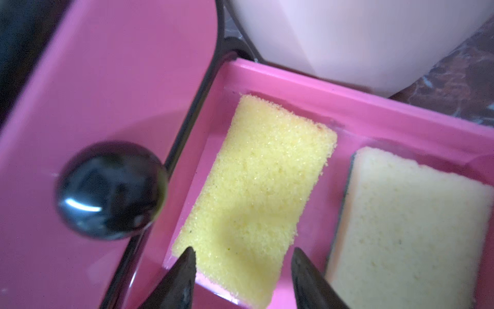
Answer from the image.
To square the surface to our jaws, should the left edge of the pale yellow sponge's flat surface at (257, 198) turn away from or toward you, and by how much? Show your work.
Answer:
Normal (right, down, forward): [-0.01, -0.11, -0.99]
Line between the fingertips: [1.00, 0.01, 0.03]
Result: turn it 2 degrees toward me
